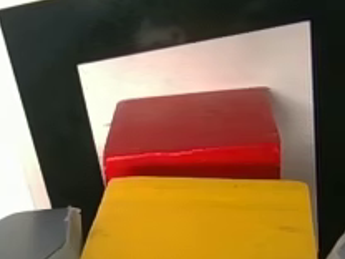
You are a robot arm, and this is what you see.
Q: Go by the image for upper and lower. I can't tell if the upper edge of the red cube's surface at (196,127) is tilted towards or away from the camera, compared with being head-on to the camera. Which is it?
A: Away from the camera.
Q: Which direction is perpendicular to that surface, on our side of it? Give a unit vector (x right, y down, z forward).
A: x=-0.10, y=-0.92, z=-0.38
